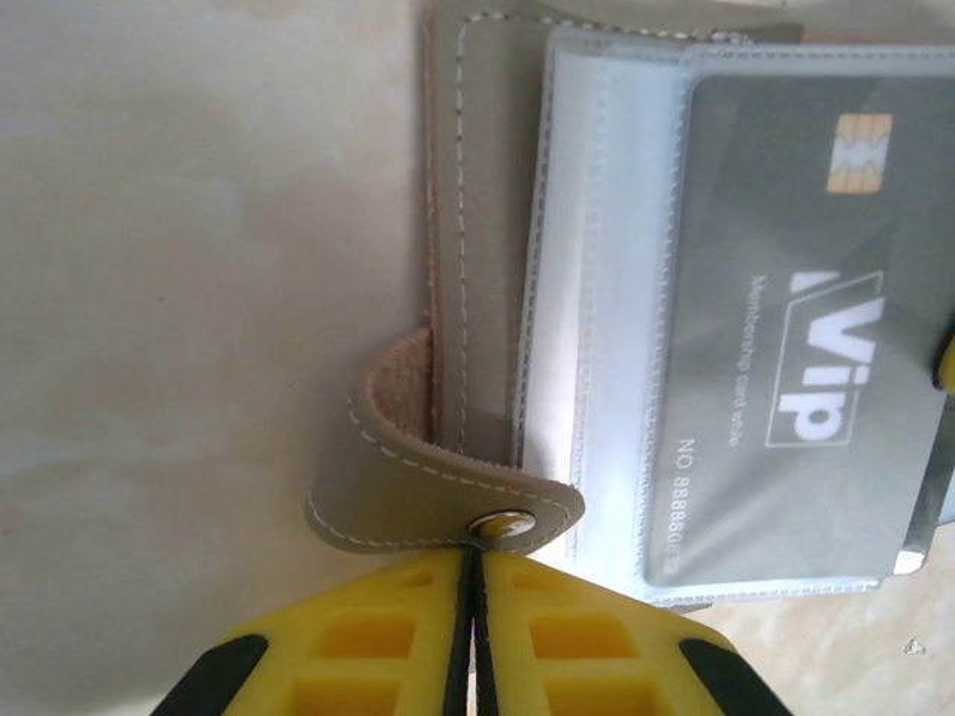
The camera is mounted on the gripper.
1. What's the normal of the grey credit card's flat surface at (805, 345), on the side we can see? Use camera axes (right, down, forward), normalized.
[0.16, 0.29, -0.94]
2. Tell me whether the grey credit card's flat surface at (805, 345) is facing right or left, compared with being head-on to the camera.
Right
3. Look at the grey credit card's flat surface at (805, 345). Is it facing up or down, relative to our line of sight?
Down
